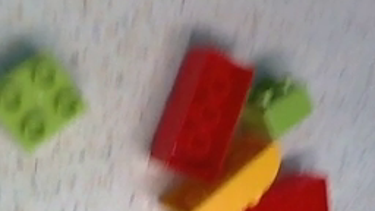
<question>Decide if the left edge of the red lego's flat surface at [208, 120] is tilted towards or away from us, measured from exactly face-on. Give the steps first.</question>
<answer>Normal (right, down, forward): x=0.39, y=0.08, z=-0.92
Result: Towards us.</answer>
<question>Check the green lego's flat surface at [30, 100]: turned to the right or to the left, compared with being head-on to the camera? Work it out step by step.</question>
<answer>Normal (right, down, forward): x=0.46, y=0.08, z=-0.88
Result: To the right.</answer>
